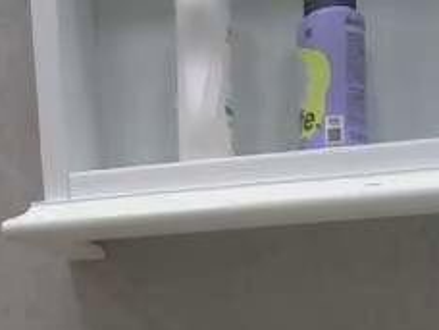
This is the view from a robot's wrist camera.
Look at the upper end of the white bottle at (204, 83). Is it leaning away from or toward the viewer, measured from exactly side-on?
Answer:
Away.
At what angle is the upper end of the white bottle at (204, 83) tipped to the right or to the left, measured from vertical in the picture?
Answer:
Right by 1°.
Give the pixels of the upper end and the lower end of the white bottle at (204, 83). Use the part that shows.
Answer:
(205, 0) and (203, 159)
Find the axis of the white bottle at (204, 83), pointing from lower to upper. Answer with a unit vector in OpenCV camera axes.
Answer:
(0.01, -0.96, 0.27)
